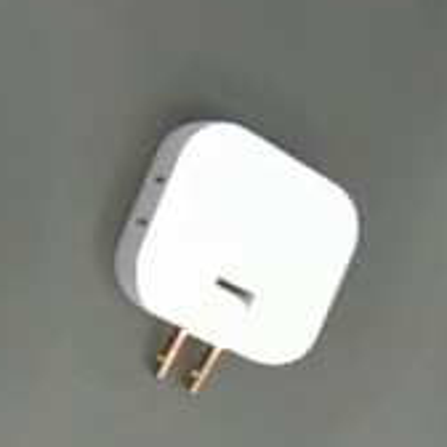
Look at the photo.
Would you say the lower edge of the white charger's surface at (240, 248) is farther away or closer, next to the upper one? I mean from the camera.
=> farther away
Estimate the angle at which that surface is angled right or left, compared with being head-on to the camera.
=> right by 30°
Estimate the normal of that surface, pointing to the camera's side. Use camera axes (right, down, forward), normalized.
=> [0.48, 0.11, -0.87]
